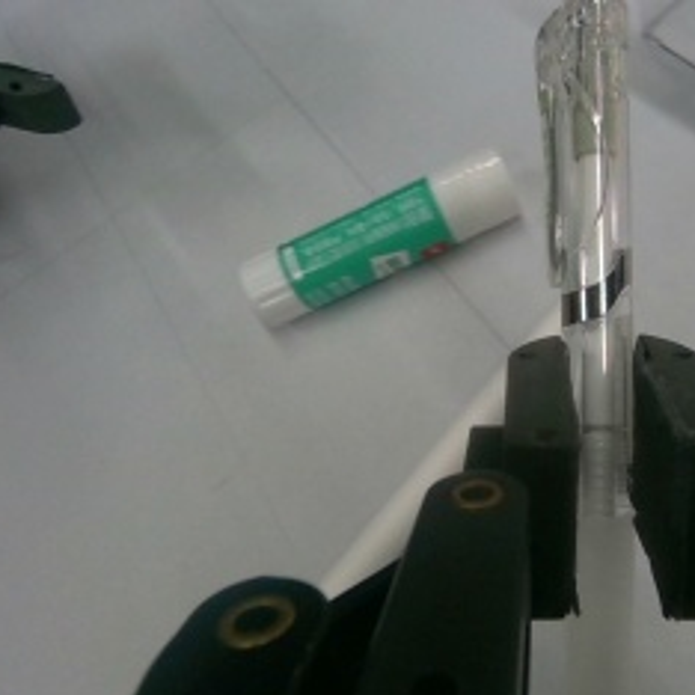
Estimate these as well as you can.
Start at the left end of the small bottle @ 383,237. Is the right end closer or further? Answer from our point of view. Closer.
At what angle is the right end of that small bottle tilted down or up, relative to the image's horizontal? 25° up.
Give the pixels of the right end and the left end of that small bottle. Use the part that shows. 509,179 and 250,300
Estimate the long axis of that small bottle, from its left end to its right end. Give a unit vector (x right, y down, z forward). x=0.86, y=-0.42, z=-0.27
